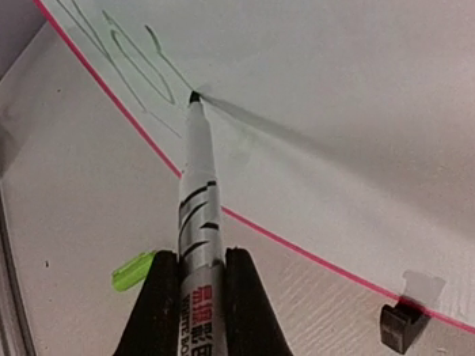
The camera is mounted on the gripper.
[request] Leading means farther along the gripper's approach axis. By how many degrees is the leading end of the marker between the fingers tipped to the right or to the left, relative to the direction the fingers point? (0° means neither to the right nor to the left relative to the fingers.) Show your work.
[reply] Ends: upper (198, 91); lower (202, 355)
Axis, lower to upper (right, down, forward): x=-0.08, y=-0.68, z=0.73
Fingers: x=-0.06, y=-0.70, z=0.71
Result: to the left by 1 degree
